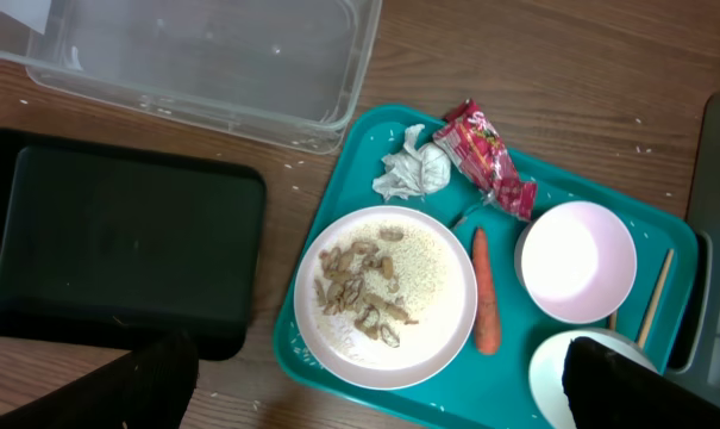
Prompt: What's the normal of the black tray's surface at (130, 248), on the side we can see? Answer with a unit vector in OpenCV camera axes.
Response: [0.02, -0.02, -1.00]

